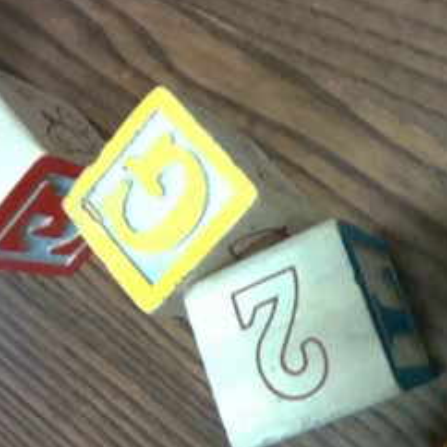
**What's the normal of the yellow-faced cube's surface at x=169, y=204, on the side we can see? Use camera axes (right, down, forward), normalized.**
(-0.51, -0.16, -0.84)

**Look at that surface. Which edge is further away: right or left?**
the left edge

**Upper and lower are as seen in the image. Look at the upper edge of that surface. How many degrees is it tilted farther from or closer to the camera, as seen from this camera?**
13 degrees farther from the camera

